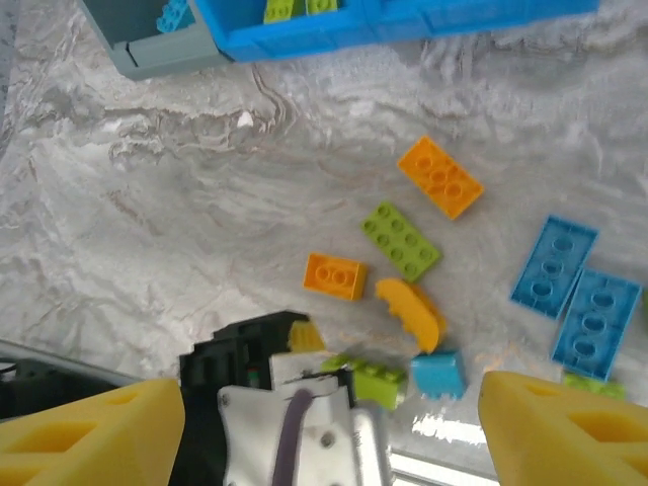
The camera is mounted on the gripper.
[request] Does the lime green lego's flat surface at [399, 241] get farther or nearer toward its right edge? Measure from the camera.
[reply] Nearer.
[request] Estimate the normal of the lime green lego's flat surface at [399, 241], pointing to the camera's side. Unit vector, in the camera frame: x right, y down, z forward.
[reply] (-0.47, -0.10, -0.88)
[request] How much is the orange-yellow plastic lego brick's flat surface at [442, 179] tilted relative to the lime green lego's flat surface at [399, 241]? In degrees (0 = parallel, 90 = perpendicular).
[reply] 3°.
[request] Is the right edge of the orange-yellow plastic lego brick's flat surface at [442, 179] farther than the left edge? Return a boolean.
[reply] False
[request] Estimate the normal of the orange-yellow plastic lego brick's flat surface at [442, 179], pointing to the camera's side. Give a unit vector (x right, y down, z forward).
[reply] (-0.50, -0.06, -0.87)
